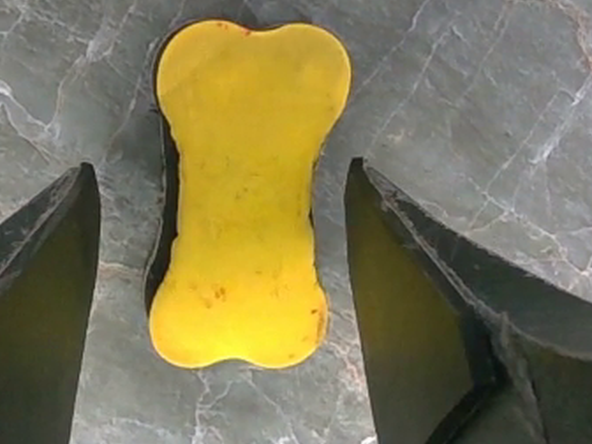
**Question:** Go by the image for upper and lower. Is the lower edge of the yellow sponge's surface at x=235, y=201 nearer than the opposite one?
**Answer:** No

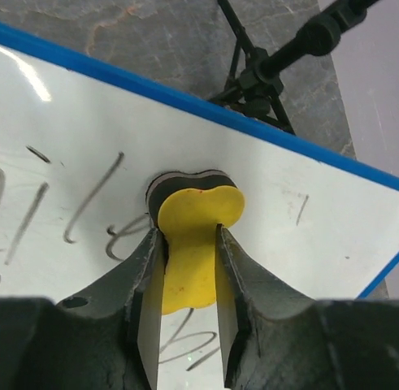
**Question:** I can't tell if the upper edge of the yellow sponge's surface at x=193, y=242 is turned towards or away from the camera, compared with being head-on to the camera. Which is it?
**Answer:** Towards

